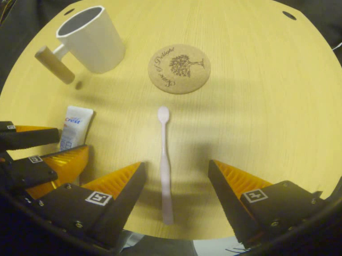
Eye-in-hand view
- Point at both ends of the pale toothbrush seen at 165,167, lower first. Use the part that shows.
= 168,225 and 163,106
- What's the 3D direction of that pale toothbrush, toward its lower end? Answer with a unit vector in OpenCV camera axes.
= (0.03, 0.98, -0.21)
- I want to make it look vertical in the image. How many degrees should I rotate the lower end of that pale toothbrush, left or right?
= turn it 2° left
